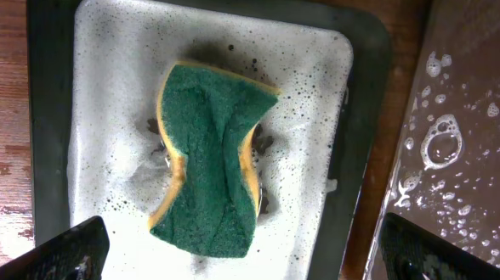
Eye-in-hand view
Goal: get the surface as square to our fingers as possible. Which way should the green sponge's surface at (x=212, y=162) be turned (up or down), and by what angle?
Turn it down by 18°
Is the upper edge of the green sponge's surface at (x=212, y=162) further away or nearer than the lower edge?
Nearer
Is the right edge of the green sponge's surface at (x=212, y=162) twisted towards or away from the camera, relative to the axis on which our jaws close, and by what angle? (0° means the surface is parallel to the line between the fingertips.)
Away from the camera by 11°
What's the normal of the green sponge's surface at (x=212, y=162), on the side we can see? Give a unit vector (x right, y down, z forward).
x=0.20, y=0.17, z=-0.96
